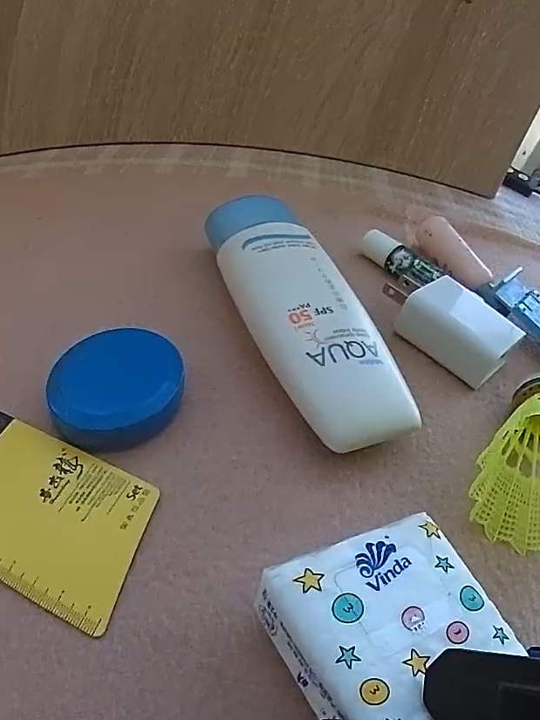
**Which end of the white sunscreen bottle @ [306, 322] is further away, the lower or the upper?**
Upper.

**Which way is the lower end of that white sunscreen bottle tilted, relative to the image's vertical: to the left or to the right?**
Right.

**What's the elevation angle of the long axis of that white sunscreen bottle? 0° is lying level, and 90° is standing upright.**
5 degrees.

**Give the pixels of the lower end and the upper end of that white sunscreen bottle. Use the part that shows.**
[380, 450] and [232, 198]

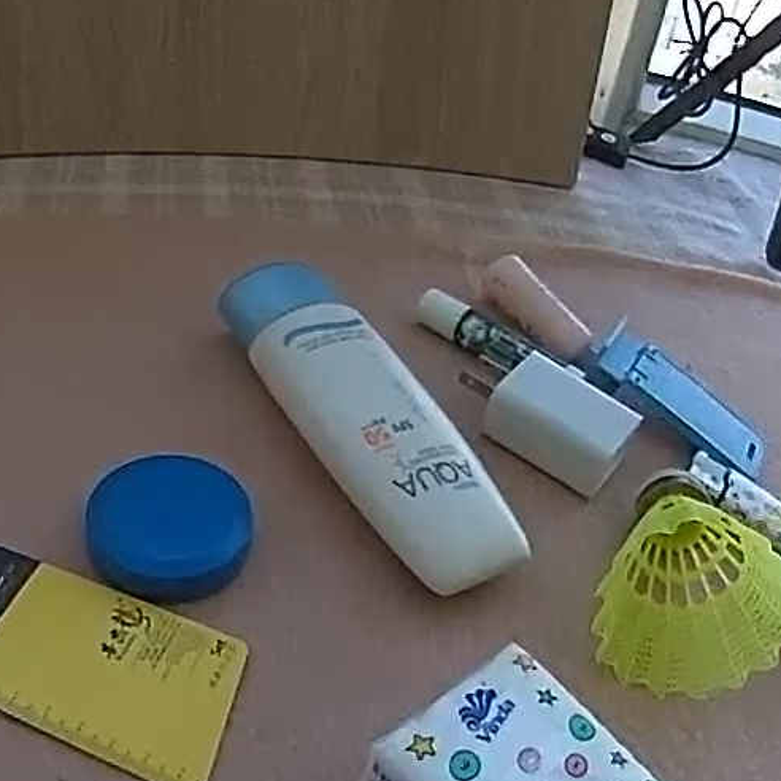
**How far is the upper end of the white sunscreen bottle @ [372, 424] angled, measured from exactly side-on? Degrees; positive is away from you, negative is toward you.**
33

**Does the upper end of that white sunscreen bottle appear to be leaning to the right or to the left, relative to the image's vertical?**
Left.

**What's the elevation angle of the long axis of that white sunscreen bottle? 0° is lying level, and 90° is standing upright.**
4 degrees.

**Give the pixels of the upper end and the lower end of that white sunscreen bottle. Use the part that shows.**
[247, 269] and [491, 584]

